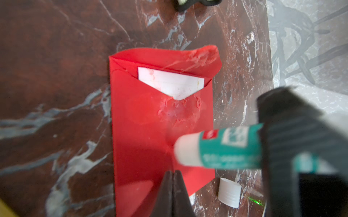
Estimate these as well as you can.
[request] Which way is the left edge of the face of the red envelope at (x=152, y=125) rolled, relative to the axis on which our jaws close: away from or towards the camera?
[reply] Towards.
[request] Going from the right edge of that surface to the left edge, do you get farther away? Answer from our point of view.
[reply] No.
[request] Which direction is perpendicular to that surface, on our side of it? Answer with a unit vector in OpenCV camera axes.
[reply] [0.66, 0.00, -0.75]
